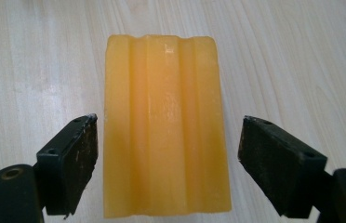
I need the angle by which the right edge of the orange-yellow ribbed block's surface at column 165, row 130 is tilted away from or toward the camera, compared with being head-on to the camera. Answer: 7° away.
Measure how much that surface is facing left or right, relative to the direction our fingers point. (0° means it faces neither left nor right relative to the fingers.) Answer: 2° right.
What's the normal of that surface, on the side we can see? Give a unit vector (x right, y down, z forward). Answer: (0.16, -0.19, -0.97)
